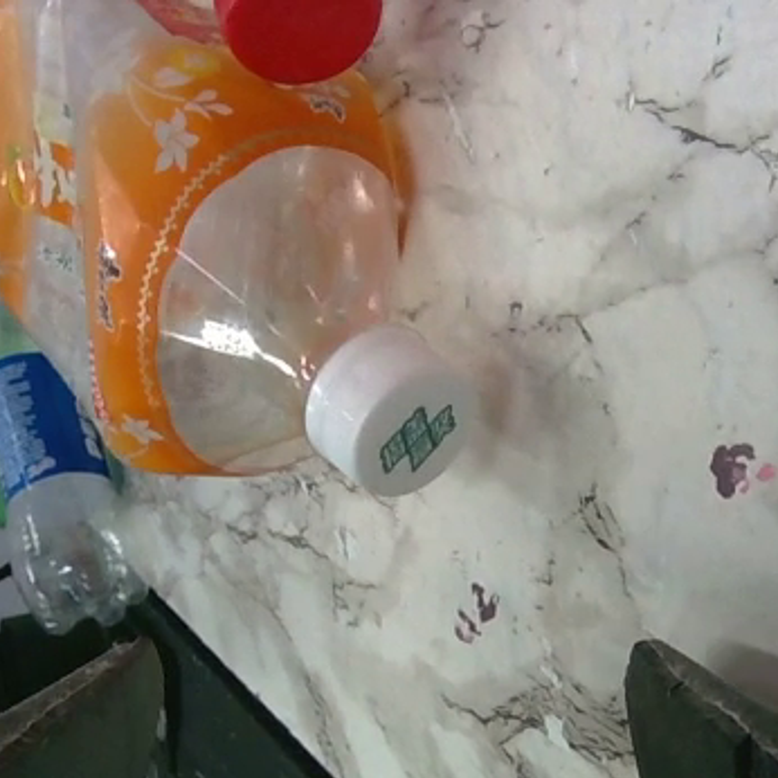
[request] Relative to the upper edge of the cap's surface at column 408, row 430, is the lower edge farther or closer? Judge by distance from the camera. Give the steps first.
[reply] Normal (right, down, forward): (0.55, 0.45, -0.70)
Result: farther
